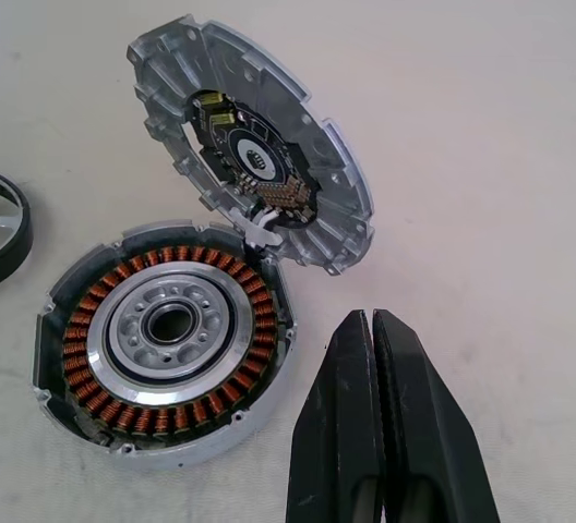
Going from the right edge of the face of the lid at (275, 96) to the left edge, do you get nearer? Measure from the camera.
Nope.
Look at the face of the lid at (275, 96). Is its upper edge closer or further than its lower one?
Closer.
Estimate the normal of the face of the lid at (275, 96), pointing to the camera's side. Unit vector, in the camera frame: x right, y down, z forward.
[-0.66, 0.69, -0.30]
